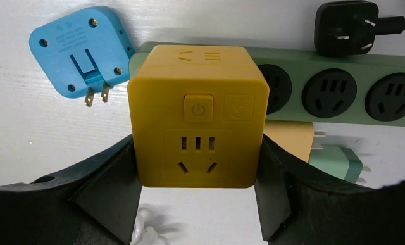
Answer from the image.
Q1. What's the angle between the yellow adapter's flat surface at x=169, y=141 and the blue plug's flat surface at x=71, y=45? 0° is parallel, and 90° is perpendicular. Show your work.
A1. Normal (right, down, forward): (0.02, 0.47, -0.88)
Other normal: (-0.04, 0.50, -0.86)
Result: 4 degrees

